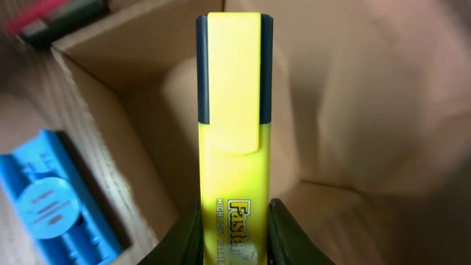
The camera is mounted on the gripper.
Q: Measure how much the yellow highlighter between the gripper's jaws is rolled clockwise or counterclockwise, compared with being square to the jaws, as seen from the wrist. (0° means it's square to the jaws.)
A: CCW by 1°
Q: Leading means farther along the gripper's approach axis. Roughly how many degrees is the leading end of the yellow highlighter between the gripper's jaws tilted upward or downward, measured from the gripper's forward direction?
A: up by 75°
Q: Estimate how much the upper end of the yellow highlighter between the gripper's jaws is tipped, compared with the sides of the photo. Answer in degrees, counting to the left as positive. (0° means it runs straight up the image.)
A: 1
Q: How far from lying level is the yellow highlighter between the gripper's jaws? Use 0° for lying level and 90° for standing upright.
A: 17°
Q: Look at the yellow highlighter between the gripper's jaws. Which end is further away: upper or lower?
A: lower
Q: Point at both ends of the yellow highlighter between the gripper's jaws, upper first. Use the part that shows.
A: [229, 12] and [235, 264]
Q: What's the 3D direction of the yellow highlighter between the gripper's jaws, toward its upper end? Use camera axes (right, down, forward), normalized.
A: (-0.02, -0.99, -0.17)
